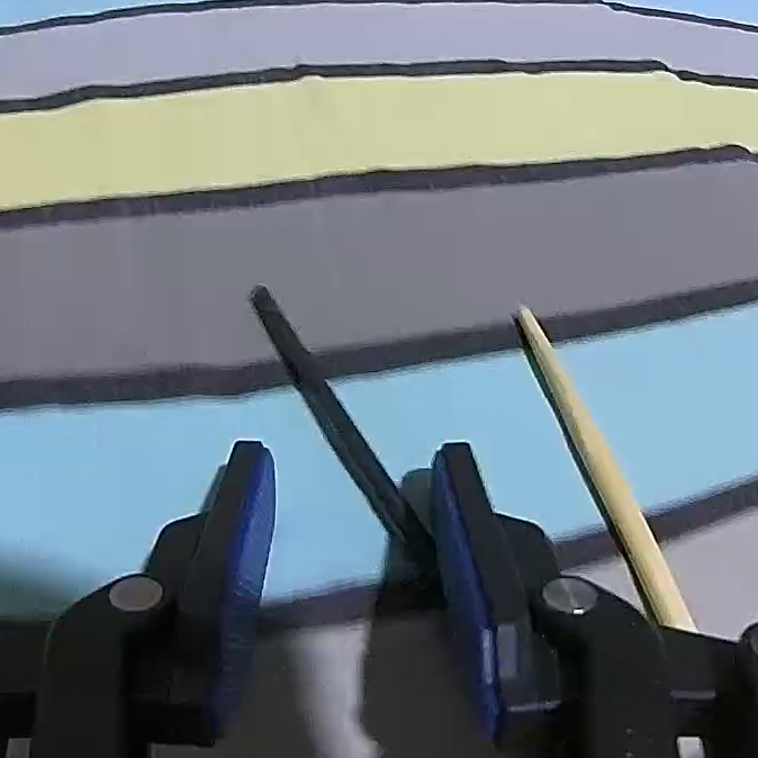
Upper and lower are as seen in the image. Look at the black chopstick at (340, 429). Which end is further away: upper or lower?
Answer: upper
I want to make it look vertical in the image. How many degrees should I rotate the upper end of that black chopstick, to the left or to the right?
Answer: turn it 32° right
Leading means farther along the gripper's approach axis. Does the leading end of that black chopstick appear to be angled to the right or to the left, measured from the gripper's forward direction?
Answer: left
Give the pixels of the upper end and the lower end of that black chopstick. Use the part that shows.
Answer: (253, 287) and (430, 569)
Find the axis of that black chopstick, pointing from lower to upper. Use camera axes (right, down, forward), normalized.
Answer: x=-0.52, y=-0.76, z=0.39
